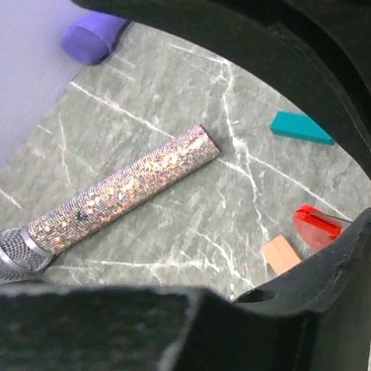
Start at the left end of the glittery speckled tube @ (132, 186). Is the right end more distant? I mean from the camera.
Nope
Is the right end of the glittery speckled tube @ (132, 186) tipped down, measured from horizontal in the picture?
Nope
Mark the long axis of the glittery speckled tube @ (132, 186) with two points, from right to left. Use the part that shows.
(209, 137) and (36, 245)
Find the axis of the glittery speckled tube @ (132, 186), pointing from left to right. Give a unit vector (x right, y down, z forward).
(0.80, -0.58, -0.13)
